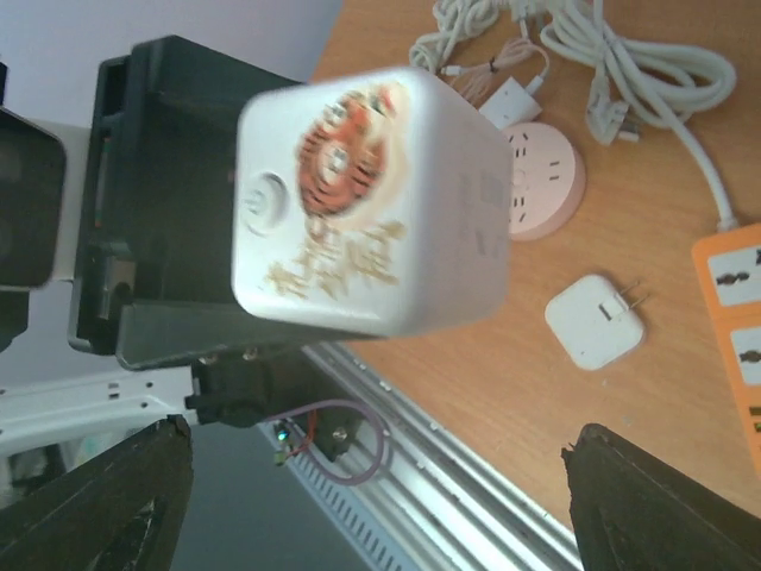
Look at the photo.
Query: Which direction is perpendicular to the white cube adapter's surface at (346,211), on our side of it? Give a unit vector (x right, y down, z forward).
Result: (-0.53, 0.00, -0.85)
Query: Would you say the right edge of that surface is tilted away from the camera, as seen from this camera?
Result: nope
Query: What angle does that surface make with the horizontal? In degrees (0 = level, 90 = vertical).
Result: 12°
